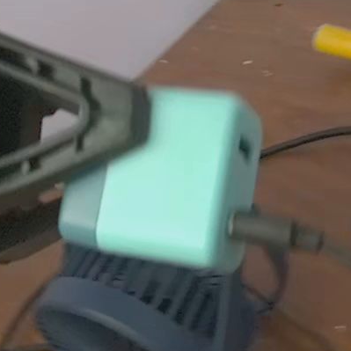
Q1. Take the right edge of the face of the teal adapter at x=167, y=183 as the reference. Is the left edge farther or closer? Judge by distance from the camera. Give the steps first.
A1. Normal (right, down, forward): [-0.33, -0.22, -0.92]
Result: Farther

